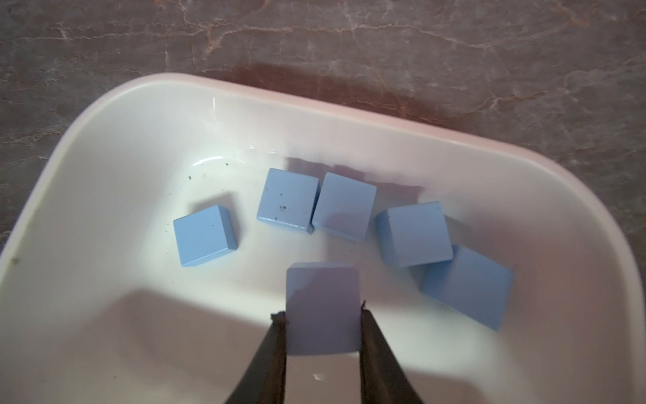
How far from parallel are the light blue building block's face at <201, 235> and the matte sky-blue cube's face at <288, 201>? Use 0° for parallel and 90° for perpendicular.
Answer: 1°
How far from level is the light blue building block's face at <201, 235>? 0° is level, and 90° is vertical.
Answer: 1°
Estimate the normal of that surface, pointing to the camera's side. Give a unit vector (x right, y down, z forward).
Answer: (-0.03, -0.21, -0.98)
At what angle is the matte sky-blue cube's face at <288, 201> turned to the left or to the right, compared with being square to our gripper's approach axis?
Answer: 3° left
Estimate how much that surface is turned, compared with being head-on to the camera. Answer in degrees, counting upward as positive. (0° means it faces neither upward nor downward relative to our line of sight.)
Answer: 12
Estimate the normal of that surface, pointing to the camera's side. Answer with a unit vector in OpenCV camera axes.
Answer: (-0.03, -0.21, -0.98)
